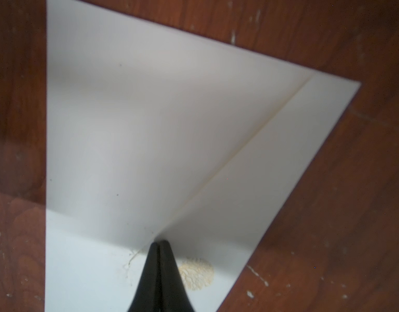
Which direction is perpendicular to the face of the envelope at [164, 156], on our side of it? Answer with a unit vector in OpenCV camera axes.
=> [0.07, 0.38, -0.92]
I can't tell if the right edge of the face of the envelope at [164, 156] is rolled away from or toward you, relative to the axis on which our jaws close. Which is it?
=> toward me
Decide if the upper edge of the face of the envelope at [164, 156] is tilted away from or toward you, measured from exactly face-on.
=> toward me
